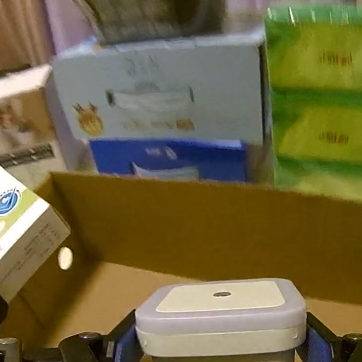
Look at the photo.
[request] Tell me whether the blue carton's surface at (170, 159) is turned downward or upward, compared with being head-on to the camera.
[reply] downward
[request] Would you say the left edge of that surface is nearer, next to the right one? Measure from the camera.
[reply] no
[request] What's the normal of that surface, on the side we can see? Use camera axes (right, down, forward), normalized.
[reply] x=-0.36, y=0.54, z=-0.76
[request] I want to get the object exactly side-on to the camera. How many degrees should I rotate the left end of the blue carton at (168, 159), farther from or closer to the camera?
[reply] turn it closer to the camera by 27 deg
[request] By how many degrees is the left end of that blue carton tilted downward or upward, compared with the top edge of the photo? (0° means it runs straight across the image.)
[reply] upward by 2 deg
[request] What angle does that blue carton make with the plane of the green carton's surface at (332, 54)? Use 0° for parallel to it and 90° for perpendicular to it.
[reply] 0 deg
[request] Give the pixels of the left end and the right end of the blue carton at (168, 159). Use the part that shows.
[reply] (88, 157) and (247, 163)
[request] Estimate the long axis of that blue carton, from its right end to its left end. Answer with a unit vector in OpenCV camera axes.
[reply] x=-0.92, y=-0.06, z=0.40
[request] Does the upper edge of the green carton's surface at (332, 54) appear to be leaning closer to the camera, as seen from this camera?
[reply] yes
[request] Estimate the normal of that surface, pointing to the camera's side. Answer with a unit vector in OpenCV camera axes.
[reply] x=-0.36, y=0.52, z=-0.77
